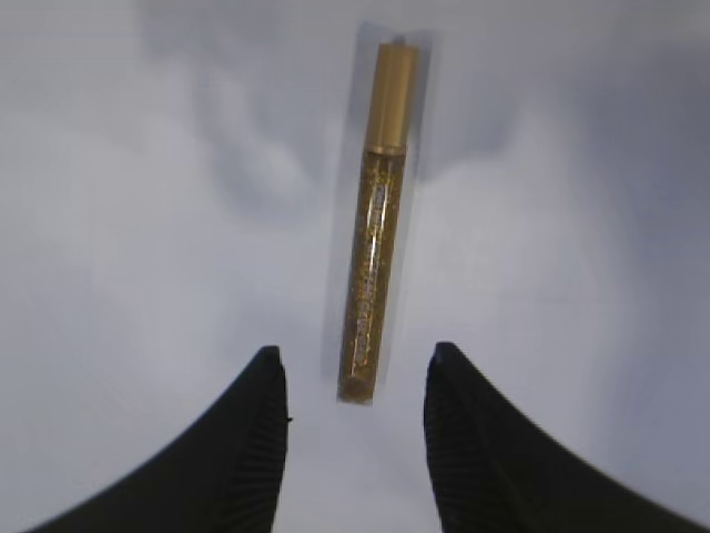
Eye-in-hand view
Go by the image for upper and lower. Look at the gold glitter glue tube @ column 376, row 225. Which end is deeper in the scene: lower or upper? lower
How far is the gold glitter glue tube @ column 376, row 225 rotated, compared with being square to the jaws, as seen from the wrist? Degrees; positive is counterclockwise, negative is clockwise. -6
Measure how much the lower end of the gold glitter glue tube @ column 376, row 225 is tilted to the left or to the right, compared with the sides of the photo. left by 7 degrees
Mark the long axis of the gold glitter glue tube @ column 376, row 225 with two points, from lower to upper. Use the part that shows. column 354, row 402 and column 398, row 42
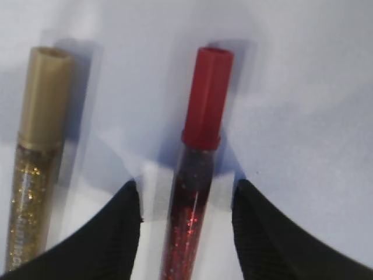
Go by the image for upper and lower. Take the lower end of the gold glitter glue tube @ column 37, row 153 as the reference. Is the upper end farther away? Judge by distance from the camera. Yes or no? no
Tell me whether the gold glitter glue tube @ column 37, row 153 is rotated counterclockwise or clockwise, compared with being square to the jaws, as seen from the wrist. CW
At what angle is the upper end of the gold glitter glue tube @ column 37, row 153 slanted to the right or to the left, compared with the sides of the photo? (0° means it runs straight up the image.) right by 8 degrees
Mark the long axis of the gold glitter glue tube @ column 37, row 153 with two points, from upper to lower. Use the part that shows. column 52, row 47 and column 22, row 270
